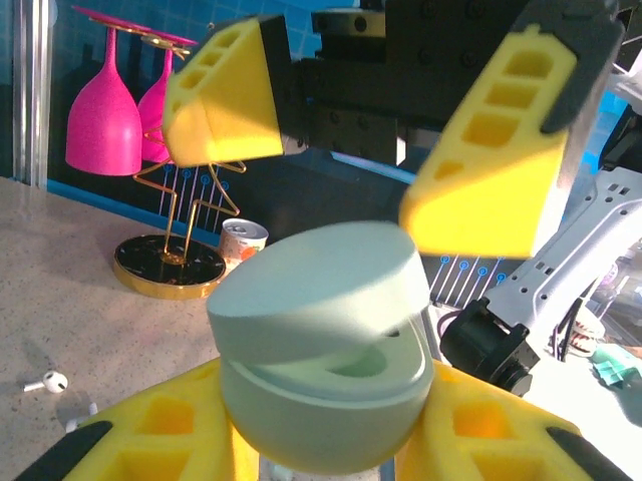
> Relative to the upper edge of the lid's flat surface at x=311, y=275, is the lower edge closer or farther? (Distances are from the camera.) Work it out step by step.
Normal (right, down, forward): (-0.23, -0.92, -0.31)
Result: Closer
